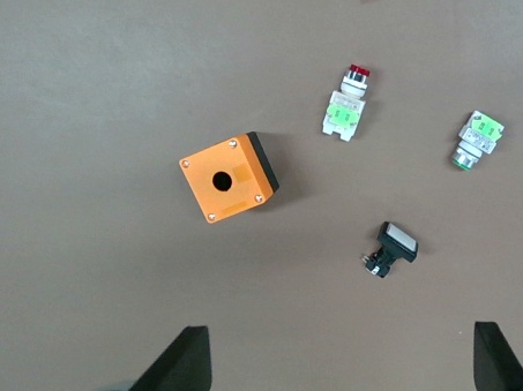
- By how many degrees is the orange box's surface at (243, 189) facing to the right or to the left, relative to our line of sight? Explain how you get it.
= Normal (right, down, forward): (-0.27, 0.24, -0.93)
Result: 18 deg left
